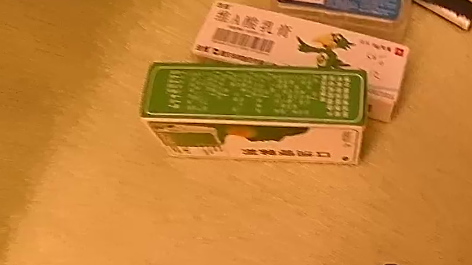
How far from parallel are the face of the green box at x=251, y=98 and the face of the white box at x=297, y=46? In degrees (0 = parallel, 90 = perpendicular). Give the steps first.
Normal (right, down, forward): [-0.13, -0.28, -0.95]
Other normal: [-0.16, -0.32, -0.93]
Result: 3 degrees
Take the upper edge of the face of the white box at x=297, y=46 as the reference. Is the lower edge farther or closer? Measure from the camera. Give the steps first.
Normal (right, down, forward): [-0.16, -0.32, -0.93]
Result: closer
